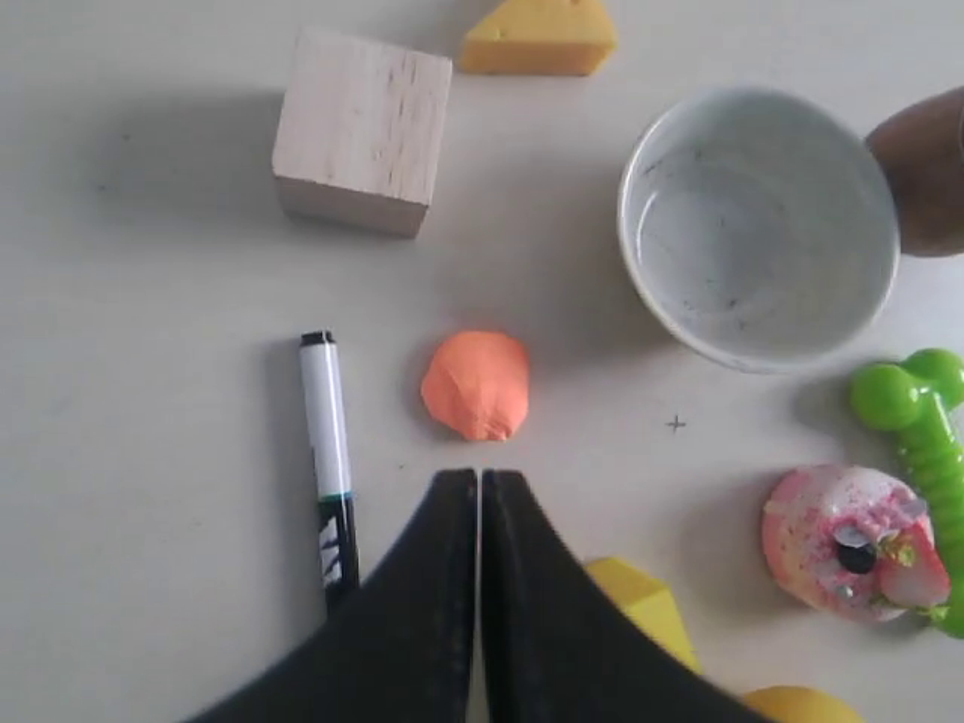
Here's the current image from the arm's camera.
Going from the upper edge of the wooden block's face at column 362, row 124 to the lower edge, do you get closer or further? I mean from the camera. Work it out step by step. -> Normal (right, down, forward): [0.18, -0.09, -0.98]
Result: Closer.
